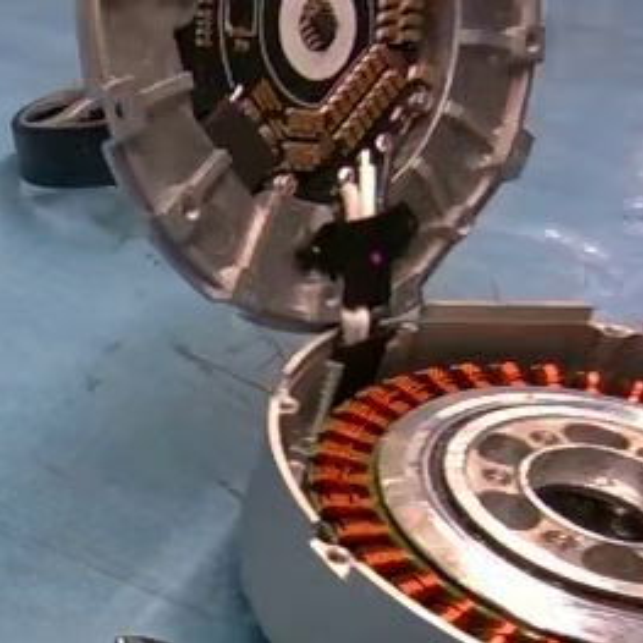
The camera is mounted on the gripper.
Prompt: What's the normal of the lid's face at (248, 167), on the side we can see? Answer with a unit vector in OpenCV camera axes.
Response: x=0.70, y=-0.12, z=-0.71

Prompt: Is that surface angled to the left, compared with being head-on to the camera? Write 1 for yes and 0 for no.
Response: 0

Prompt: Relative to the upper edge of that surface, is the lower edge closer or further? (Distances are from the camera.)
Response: Closer

